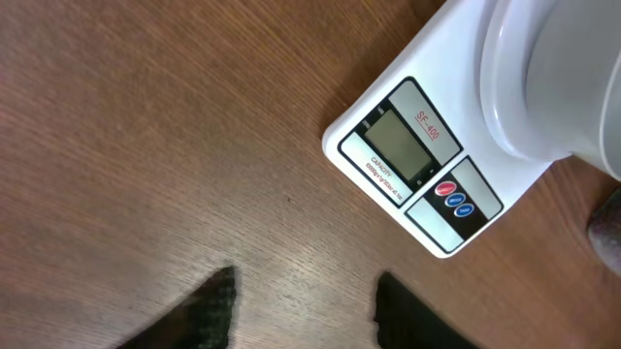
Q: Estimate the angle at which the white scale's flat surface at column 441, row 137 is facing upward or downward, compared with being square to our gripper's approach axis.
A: downward by 1°
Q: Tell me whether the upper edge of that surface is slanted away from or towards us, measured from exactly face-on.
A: towards us
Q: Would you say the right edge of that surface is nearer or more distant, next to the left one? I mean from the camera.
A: more distant
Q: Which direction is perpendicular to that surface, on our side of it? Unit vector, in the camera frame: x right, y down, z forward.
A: (0.26, 0.45, -0.86)
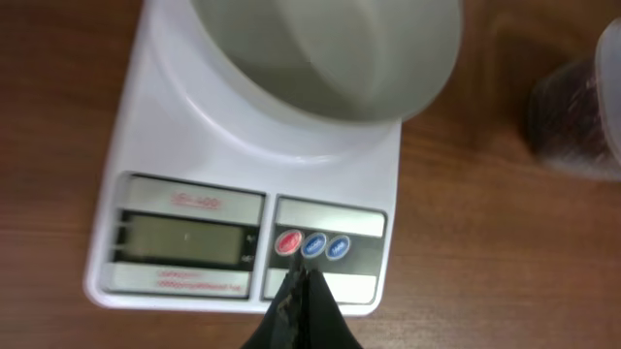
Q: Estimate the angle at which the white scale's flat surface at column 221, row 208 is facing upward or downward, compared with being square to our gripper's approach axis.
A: upward by 27°
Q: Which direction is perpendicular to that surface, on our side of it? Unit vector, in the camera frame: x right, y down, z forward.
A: (0.32, -0.02, -0.95)
